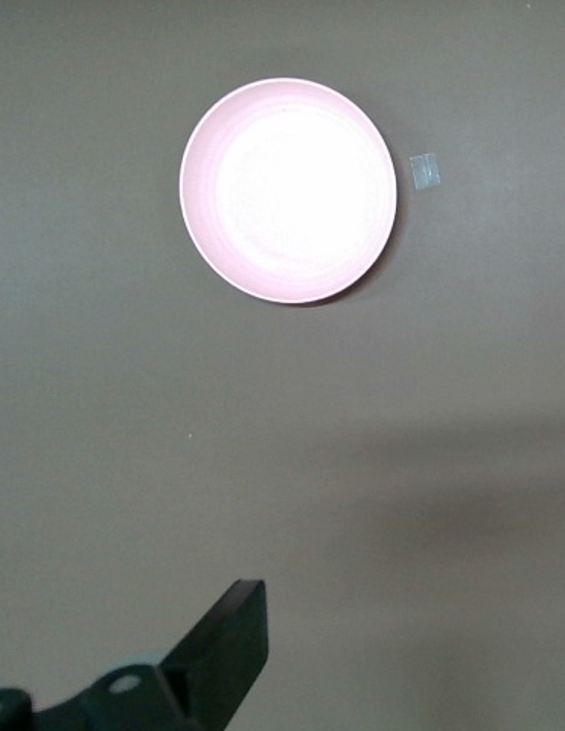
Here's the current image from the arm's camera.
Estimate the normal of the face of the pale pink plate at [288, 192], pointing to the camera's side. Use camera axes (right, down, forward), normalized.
(-0.32, 0.12, -0.94)
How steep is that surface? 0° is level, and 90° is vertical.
1 deg
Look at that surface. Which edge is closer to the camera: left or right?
right
